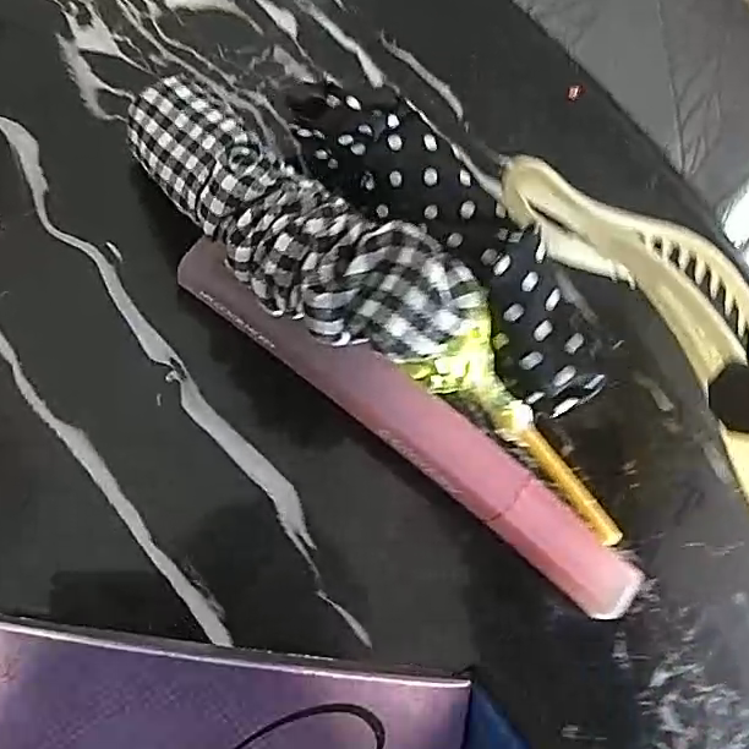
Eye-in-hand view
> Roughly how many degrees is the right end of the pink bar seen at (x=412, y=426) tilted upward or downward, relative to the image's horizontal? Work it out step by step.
Ends: right (x=632, y=601); left (x=180, y=263)
Result: down by 37 degrees
